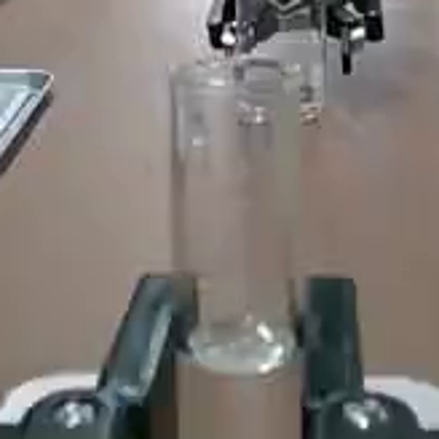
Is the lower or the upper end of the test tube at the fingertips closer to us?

Upper.

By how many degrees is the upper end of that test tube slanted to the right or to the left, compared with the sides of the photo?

2° left.

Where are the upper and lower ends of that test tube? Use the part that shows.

(227, 56) and (237, 375)

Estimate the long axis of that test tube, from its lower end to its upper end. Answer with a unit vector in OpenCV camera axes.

(-0.04, -0.95, -0.31)

